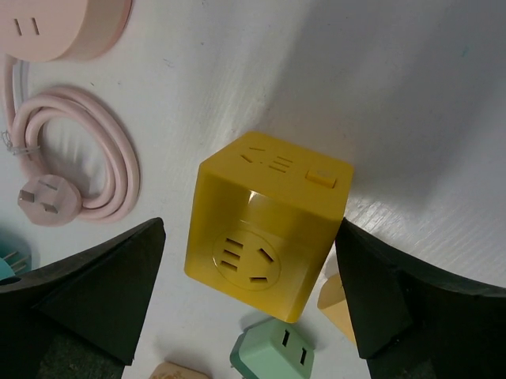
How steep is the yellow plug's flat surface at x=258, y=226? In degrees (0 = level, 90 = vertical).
1 degree.
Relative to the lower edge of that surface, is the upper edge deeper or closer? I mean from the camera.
Closer.
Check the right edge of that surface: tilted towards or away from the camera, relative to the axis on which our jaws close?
Towards the camera.
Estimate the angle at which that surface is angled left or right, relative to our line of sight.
Left by 22 degrees.
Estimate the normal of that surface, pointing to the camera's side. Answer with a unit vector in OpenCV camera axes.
[-0.34, 0.40, -0.85]
